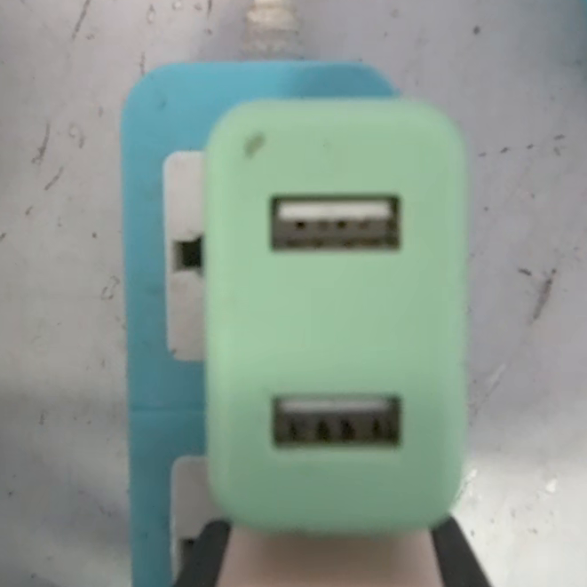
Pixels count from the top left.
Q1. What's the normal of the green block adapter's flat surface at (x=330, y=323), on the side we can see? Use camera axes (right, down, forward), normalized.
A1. (-0.07, 0.19, -0.98)

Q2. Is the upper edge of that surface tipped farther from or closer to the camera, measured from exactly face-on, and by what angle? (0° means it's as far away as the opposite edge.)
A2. 14 deg closer to the camera

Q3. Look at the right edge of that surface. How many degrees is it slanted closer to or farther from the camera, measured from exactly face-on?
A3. 0 deg

